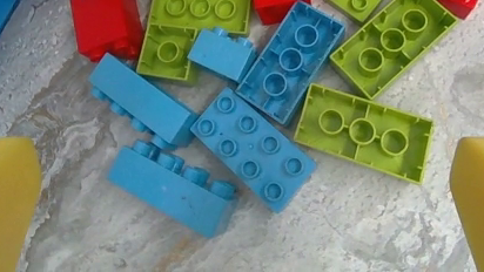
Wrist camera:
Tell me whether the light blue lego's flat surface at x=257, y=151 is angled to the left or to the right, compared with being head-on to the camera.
To the left
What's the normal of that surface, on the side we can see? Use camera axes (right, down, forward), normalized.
x=-0.19, y=-0.09, z=-0.98
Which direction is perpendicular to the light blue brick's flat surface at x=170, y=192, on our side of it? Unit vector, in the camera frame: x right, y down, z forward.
x=-0.21, y=-0.07, z=-0.98
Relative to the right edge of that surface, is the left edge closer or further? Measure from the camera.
Further
